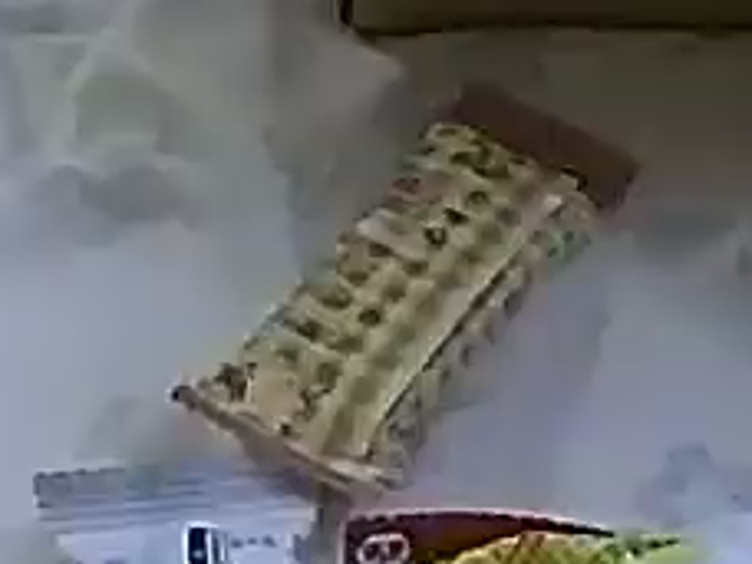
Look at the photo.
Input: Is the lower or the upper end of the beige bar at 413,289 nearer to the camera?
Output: Lower
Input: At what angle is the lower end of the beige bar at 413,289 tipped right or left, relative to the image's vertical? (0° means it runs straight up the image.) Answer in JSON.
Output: {"direction": "left", "degrees": 40}
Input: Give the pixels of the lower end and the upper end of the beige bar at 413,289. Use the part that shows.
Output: 258,475 and 567,101
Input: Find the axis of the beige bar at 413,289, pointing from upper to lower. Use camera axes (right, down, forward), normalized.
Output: [-0.51, 0.60, -0.61]
